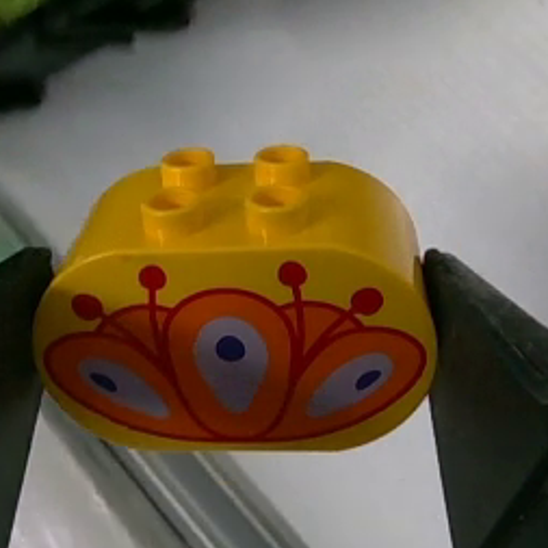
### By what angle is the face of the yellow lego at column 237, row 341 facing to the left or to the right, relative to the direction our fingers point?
Left by 4°.

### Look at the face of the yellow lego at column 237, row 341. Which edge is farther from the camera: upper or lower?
Lower.

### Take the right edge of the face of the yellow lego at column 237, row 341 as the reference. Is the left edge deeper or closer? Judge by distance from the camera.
Deeper.

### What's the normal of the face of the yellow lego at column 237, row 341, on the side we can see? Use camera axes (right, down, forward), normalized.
x=-0.07, y=0.59, z=-0.80

